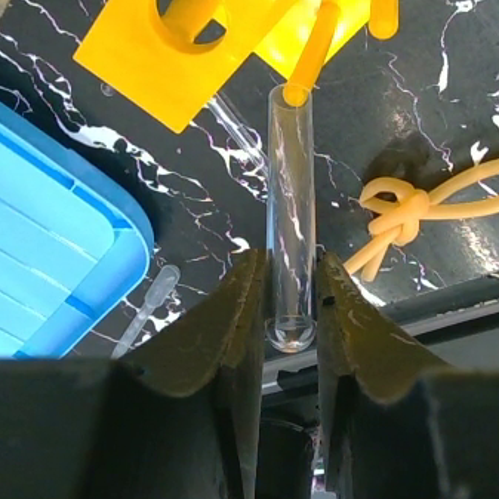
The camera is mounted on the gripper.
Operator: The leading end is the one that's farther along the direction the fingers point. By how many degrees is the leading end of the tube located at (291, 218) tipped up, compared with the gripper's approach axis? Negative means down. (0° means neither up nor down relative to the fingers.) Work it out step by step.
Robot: Ends: upper (291, 86); lower (292, 353)
Axis, lower to upper (right, down, forward): [0.03, -0.87, 0.48]
Fingers: [0.06, -0.83, 0.56]
Result: 5
